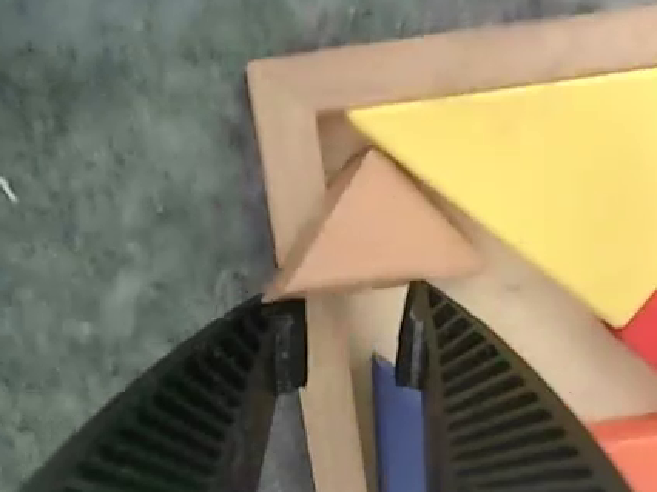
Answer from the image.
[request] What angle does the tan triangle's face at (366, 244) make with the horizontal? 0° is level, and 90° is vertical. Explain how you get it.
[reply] Normal (right, down, forward): x=0.19, y=-0.08, z=-0.98
Up: x=0.07, y=0.32, z=-0.95
Result: 24 degrees
